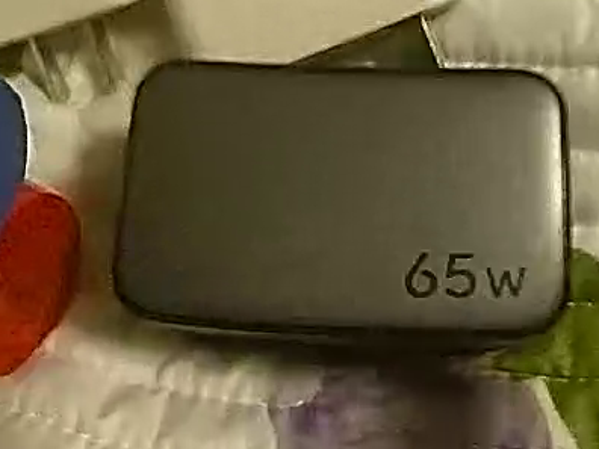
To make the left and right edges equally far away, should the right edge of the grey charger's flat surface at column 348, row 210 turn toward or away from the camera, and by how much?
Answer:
Turn it away from the camera by 3 degrees.
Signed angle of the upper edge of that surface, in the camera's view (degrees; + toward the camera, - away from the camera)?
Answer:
-9
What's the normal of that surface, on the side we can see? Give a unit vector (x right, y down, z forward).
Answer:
(-0.11, -0.13, -0.99)
